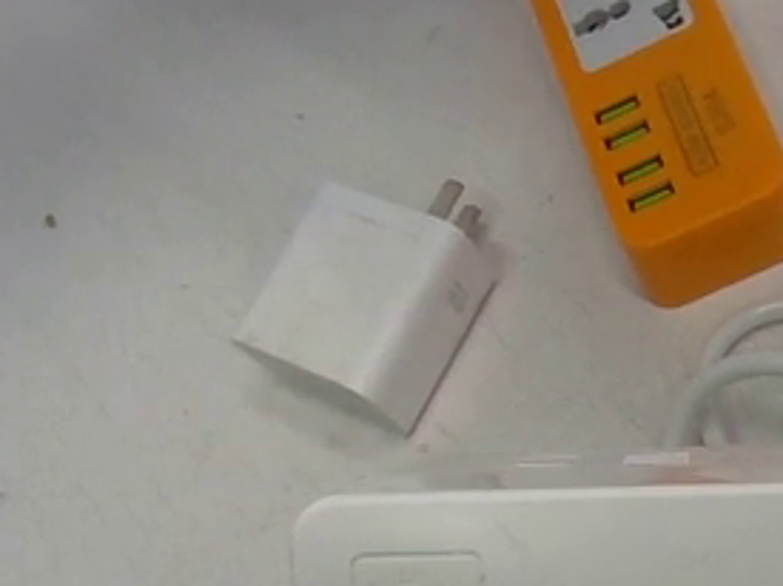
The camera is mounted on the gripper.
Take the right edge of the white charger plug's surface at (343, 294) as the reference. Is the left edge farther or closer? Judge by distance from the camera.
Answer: Farther.
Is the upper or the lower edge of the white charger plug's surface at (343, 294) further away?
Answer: The upper edge.
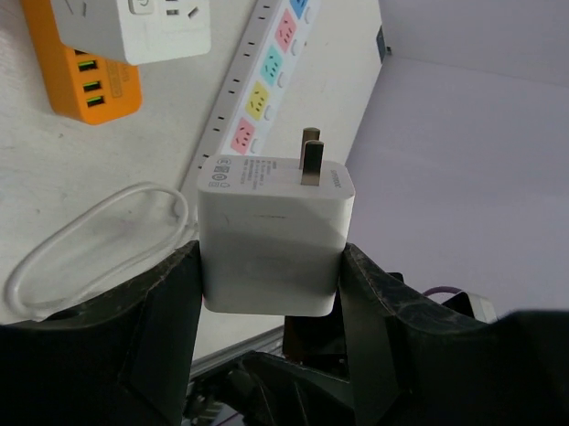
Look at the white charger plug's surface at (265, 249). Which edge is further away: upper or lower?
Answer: The lower edge.
